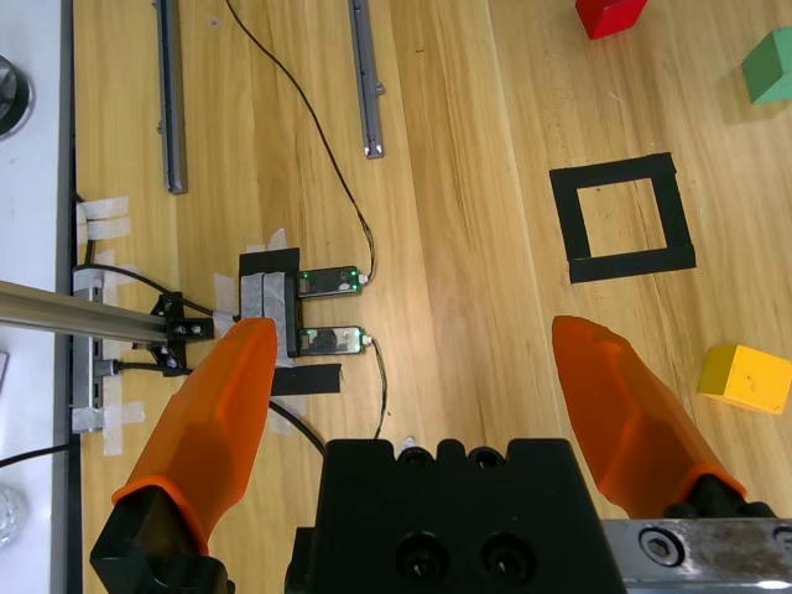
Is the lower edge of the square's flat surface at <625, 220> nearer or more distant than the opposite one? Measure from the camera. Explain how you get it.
Normal (right, down, forward): x=-0.11, y=-0.17, z=-0.98
Result: nearer
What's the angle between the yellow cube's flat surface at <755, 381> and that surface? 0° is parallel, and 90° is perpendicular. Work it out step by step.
Normal (right, down, forward): x=-0.11, y=-0.17, z=-0.98
Other normal: x=-0.11, y=-0.17, z=-0.98
Result: 0°
